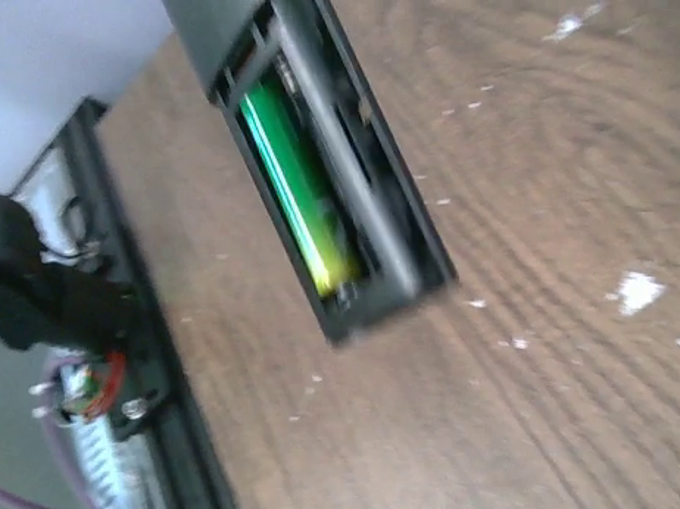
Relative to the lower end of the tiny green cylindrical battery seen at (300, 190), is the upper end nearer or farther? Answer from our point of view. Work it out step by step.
Ends: upper (253, 81); lower (343, 289)
Axis, lower to upper (right, down, forward): [-0.39, -0.89, 0.23]
Result: Farther.

